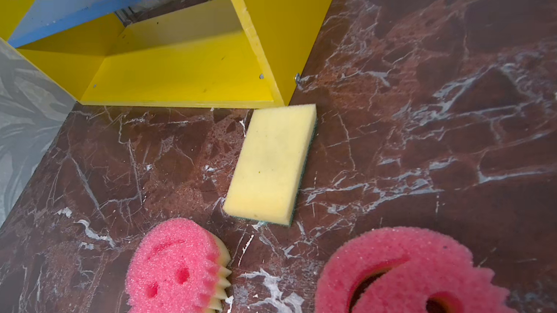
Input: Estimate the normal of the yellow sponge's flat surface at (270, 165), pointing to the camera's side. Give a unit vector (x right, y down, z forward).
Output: x=-0.33, y=-0.54, z=-0.78
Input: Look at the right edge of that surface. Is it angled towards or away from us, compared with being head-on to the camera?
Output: Towards us.
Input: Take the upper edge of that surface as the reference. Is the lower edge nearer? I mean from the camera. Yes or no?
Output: Yes.
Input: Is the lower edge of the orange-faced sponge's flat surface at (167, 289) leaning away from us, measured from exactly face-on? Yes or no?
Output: No.
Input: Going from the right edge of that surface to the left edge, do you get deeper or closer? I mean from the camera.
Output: Deeper.
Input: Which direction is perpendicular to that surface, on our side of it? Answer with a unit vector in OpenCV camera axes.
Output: x=-0.33, y=-0.55, z=-0.77
